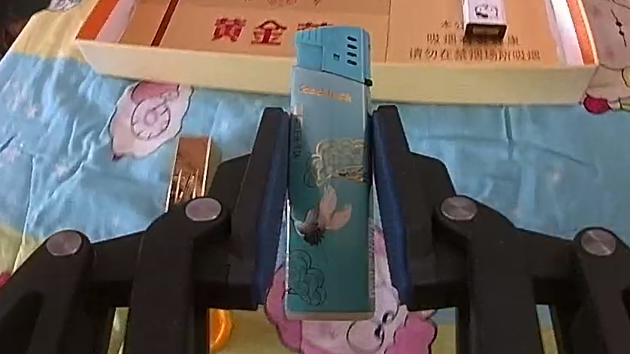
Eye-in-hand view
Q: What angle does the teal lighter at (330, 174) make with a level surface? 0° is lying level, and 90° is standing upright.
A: 12 degrees
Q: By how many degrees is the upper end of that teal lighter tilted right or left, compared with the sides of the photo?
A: 0 degrees
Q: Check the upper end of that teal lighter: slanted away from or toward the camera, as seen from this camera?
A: away from the camera
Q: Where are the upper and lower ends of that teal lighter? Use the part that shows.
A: (331, 26) and (329, 319)
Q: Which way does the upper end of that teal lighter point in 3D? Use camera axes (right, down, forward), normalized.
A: (0.02, -0.97, 0.22)
